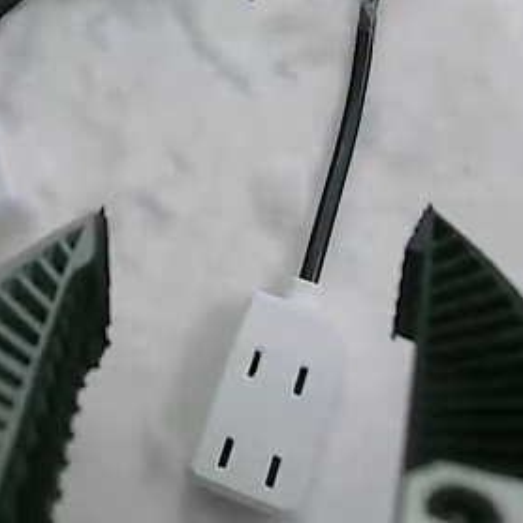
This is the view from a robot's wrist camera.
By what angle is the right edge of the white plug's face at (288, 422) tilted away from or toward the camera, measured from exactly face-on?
4 degrees away
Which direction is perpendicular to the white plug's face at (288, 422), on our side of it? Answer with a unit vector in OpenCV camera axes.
(0.04, -0.17, -0.99)
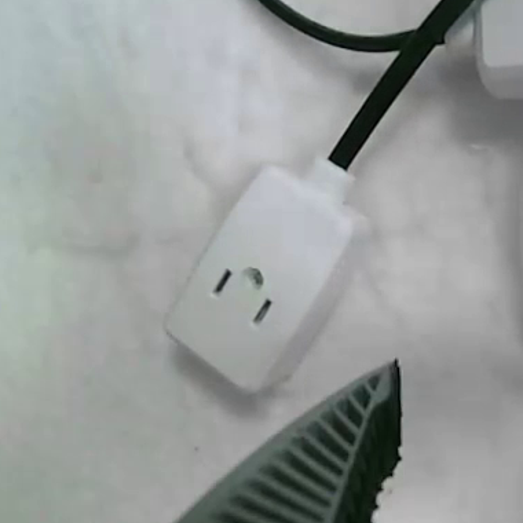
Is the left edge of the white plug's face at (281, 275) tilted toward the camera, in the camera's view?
No
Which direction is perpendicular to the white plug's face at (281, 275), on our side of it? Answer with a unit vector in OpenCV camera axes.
(-0.43, 0.06, -0.90)
